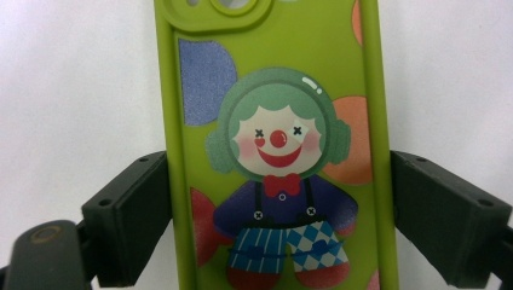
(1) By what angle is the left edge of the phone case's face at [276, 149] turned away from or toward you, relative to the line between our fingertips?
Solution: Away from me by 2°
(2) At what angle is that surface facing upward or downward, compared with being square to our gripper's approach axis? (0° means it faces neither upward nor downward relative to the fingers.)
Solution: Upward by 15°
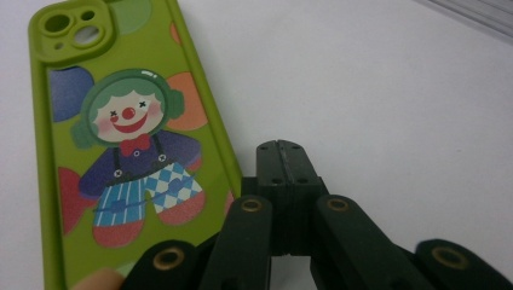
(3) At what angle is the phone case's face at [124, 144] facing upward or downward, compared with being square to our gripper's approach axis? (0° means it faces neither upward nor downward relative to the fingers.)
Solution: Upward by 39°
